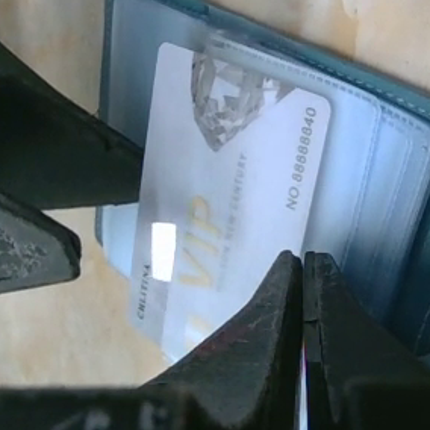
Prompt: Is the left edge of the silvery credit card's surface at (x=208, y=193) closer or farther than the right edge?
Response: Farther.

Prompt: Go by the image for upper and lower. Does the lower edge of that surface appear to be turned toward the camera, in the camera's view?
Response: No.

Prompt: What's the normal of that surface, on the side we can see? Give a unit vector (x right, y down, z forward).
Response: x=-0.75, y=0.16, z=-0.64

